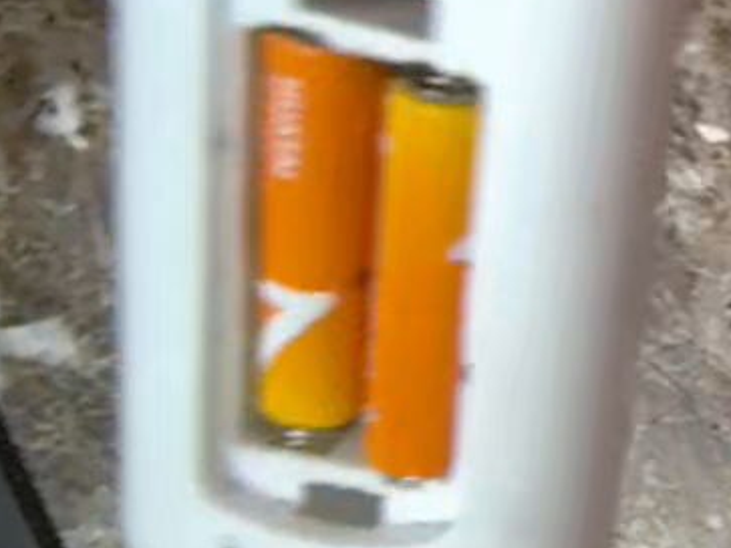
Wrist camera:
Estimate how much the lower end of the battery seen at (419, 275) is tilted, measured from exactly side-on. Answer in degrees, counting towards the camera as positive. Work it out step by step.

Ends: lower (407, 483); upper (432, 71)
Axis, upper to lower (right, down, forward): (-0.03, 0.90, 0.43)
Result: -26

